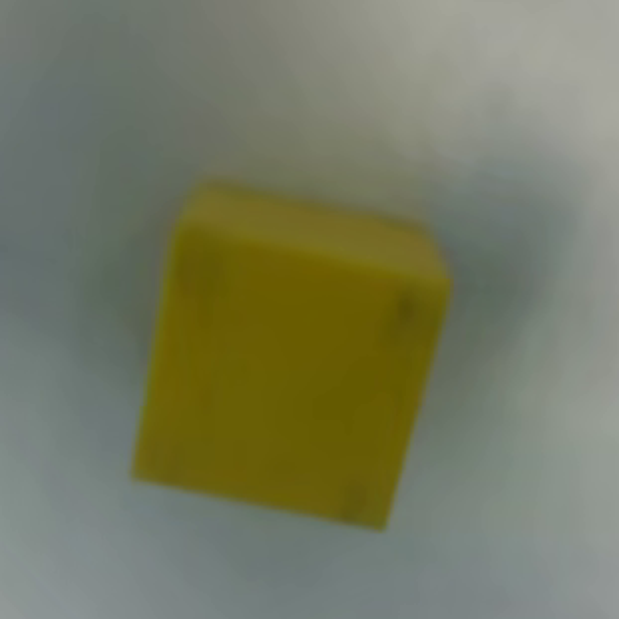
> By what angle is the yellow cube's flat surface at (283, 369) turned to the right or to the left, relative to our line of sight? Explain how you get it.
Normal (right, down, forward): (0.01, 0.33, -0.94)
Result: Left by 1°
